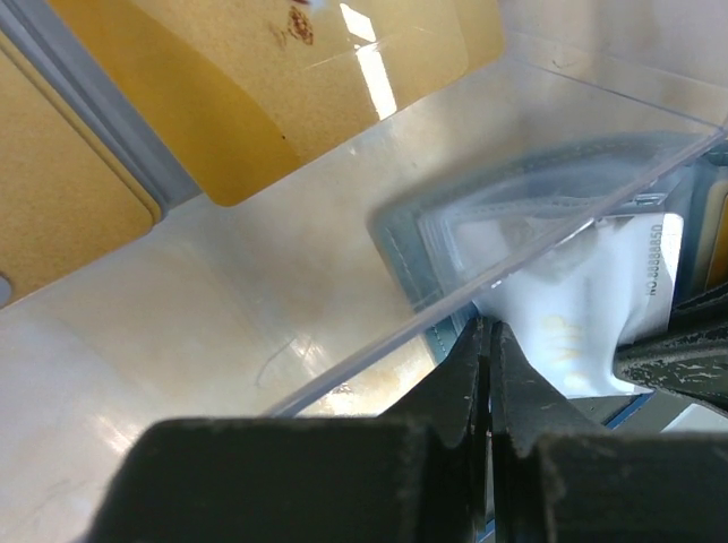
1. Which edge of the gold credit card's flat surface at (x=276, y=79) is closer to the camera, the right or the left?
left
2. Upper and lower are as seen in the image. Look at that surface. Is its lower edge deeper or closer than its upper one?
deeper
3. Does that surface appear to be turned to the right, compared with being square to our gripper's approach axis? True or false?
true
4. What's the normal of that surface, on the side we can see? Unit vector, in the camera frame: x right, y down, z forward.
[0.39, 0.47, -0.79]
